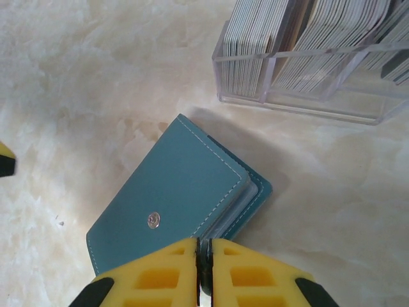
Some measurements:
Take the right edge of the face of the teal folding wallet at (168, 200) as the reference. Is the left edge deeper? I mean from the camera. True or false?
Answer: True.
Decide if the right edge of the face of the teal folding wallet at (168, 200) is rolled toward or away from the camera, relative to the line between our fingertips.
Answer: Toward the camera.
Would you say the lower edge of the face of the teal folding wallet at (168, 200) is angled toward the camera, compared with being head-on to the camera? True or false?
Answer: True.
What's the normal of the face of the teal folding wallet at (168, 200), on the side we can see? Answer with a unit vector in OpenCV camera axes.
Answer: (-0.56, -0.34, -0.76)
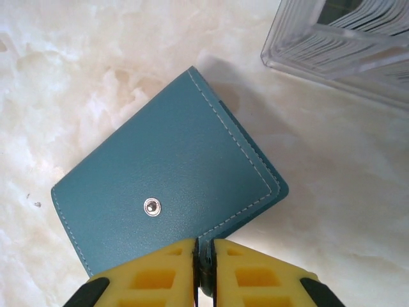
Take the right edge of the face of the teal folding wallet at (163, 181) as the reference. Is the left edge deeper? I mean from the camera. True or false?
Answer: True.
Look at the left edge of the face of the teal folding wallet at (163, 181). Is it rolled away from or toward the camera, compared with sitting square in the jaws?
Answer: Away from the camera.
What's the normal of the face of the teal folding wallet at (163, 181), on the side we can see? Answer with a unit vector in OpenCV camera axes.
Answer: (-0.30, -0.04, -0.95)
